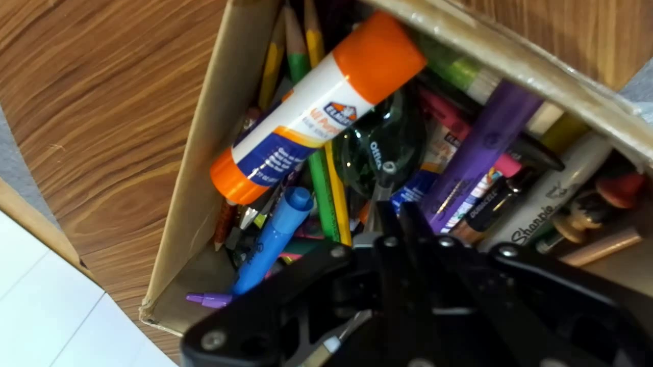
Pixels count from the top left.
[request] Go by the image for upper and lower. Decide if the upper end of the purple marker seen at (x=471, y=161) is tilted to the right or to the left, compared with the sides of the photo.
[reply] Right.
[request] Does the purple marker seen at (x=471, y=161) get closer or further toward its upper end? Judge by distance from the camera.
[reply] Closer.
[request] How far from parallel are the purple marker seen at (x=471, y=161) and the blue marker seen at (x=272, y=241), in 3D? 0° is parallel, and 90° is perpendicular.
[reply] 9°.
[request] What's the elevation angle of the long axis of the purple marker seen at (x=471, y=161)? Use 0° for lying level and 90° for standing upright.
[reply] 2°.
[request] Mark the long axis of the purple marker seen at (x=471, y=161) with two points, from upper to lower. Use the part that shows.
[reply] (x=524, y=88) and (x=424, y=226)
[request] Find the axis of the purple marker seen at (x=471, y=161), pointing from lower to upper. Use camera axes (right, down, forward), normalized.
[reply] (0.30, -0.72, -0.62)
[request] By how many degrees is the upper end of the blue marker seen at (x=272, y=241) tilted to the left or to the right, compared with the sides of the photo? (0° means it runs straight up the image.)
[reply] Right by 33°.
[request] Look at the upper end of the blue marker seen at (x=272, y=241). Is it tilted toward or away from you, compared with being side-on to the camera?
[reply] Toward.
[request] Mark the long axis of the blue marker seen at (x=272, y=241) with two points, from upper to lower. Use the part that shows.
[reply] (x=306, y=189) and (x=236, y=296)
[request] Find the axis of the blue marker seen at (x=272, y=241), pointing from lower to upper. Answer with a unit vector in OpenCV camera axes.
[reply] (0.45, -0.66, -0.60)
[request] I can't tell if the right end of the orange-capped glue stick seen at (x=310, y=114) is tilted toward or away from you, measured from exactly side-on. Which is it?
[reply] Toward.
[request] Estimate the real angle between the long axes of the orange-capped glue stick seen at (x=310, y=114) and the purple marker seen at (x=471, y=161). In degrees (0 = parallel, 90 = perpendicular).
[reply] 29°.
